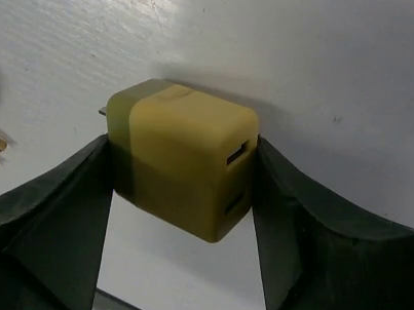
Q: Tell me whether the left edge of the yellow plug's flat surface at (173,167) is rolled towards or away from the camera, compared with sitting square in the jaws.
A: away
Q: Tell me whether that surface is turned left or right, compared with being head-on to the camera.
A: left
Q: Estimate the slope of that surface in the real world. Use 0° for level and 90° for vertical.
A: 21 deg
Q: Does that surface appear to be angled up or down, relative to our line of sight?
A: down
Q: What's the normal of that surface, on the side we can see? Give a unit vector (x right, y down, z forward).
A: x=-0.51, y=0.43, z=-0.75
